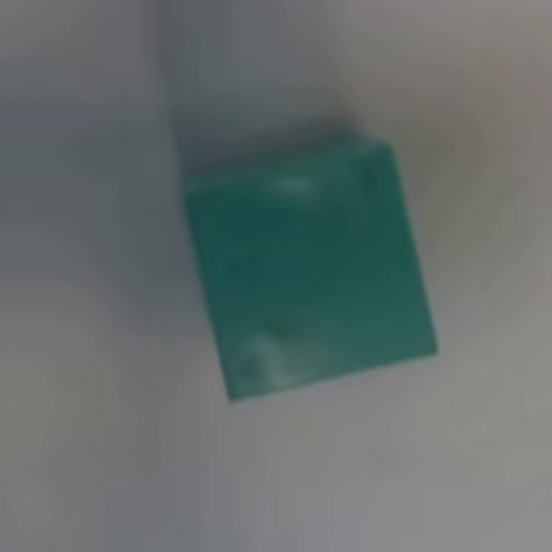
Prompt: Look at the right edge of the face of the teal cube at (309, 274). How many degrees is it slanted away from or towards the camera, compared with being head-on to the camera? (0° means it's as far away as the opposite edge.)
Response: 6° away from the camera

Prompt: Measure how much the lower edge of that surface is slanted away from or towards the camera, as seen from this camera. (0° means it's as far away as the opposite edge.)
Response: 8° away from the camera

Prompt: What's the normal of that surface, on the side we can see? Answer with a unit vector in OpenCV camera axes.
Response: (0.07, 0.14, -0.99)

